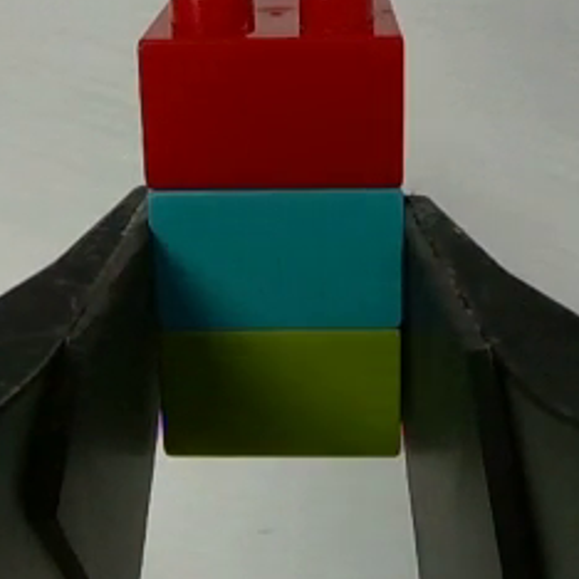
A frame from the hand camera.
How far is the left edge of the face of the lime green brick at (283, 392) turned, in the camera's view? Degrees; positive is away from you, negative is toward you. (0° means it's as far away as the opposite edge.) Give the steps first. Normal (right, down, forward): [-0.07, 0.42, -0.90]
Result: 5
